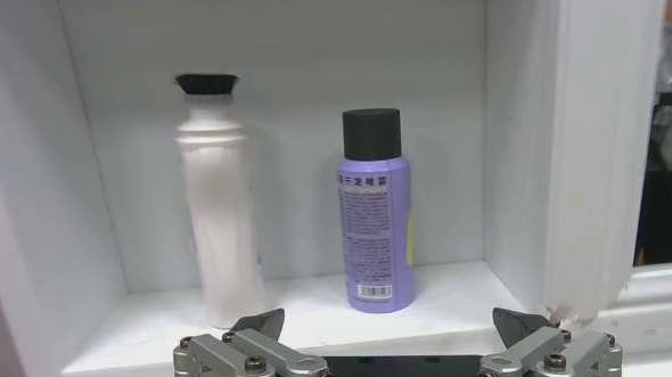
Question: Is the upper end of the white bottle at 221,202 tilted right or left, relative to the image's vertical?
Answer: left

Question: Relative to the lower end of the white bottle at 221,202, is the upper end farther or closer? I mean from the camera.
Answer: closer

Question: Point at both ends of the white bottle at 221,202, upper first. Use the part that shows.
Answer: 203,74 and 239,325

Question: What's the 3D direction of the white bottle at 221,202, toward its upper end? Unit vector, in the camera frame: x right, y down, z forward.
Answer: [-0.06, -0.97, -0.23]

